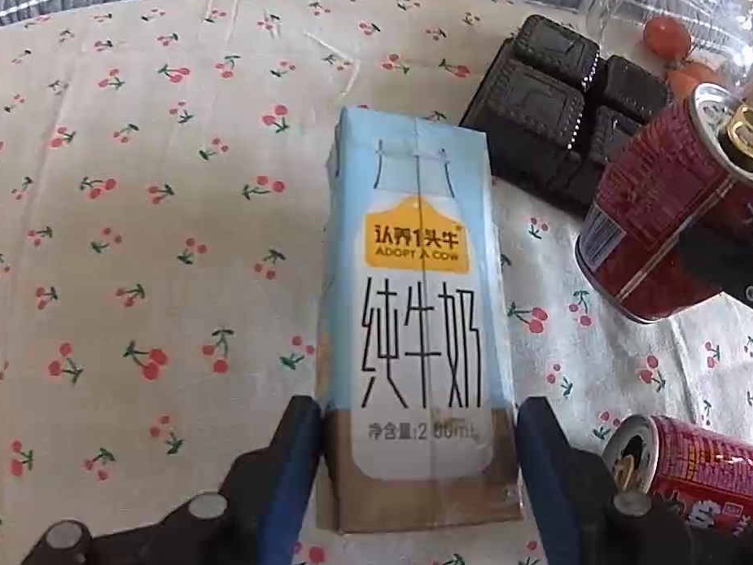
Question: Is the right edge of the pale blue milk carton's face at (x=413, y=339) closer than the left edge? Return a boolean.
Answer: False

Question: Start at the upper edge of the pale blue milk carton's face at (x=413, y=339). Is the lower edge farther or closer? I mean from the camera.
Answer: Closer

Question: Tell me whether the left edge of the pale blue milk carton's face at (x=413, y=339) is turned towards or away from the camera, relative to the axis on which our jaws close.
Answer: Towards

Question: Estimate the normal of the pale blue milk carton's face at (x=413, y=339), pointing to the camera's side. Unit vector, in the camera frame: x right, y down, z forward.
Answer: (0.16, -0.37, -0.92)

